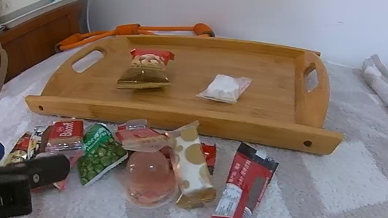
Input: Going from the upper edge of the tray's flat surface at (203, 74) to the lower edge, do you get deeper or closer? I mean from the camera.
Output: closer
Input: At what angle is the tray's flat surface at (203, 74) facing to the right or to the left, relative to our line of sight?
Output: left by 2 degrees
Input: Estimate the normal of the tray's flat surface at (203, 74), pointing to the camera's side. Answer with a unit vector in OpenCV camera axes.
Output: x=-0.03, y=-0.85, z=-0.52
